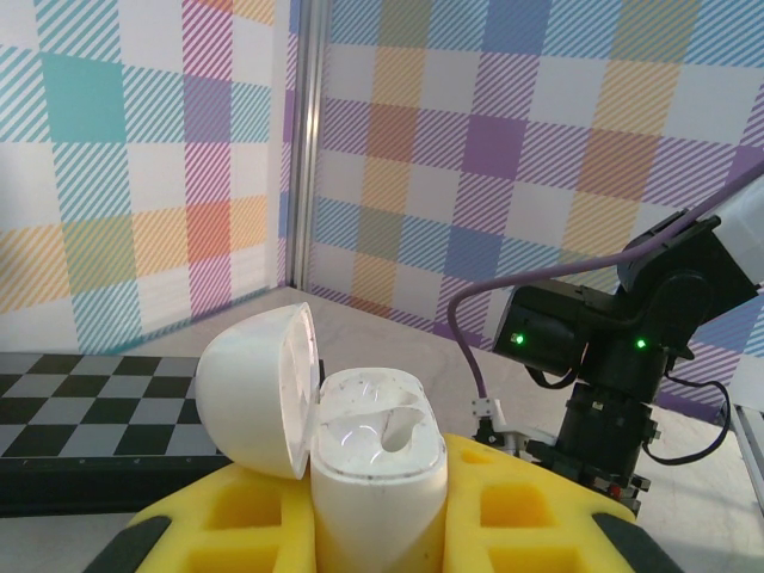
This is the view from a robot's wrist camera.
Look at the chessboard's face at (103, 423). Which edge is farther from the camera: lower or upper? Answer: the upper edge
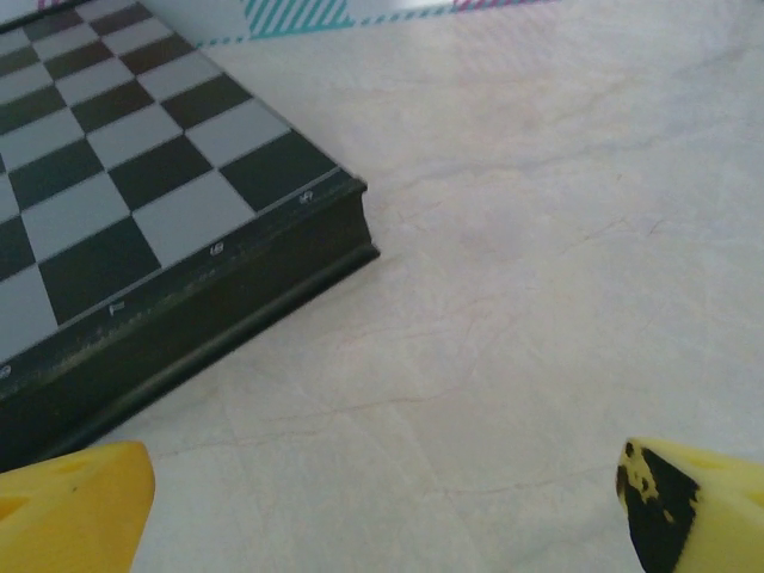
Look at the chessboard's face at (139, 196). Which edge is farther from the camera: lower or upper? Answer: the upper edge
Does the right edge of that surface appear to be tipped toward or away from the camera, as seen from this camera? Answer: toward the camera
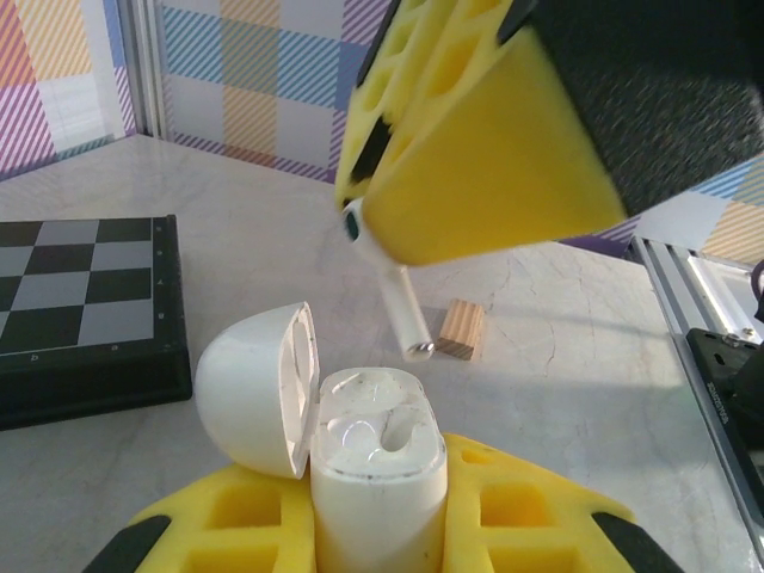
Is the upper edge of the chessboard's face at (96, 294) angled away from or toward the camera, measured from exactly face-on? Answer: away from the camera
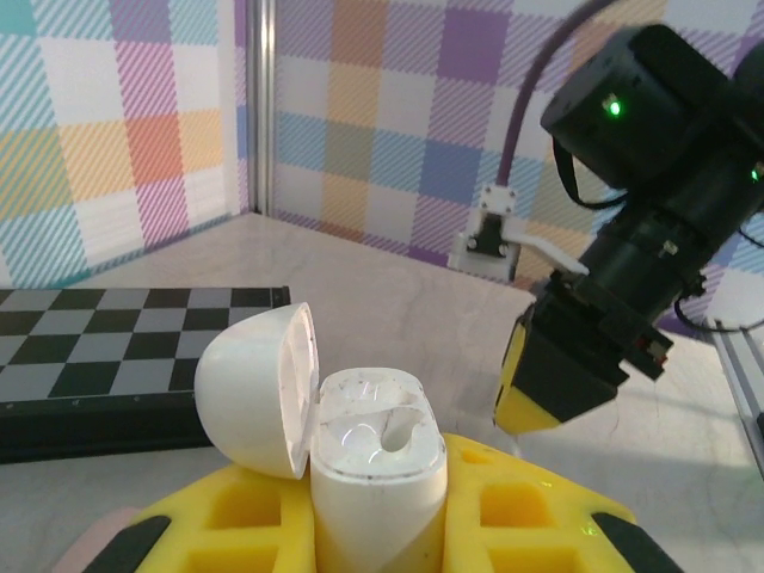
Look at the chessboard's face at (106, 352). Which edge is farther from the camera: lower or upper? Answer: the upper edge
